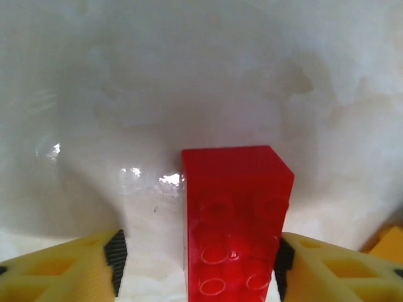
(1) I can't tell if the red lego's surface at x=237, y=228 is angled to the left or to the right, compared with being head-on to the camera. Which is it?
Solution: right
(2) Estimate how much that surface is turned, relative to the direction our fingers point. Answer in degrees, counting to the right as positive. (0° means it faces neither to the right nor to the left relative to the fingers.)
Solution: 8
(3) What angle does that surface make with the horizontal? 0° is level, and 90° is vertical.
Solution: 3 degrees
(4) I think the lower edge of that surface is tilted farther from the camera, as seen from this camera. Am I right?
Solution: yes
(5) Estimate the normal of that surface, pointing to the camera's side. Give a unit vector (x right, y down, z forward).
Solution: (0.14, 0.40, -0.90)
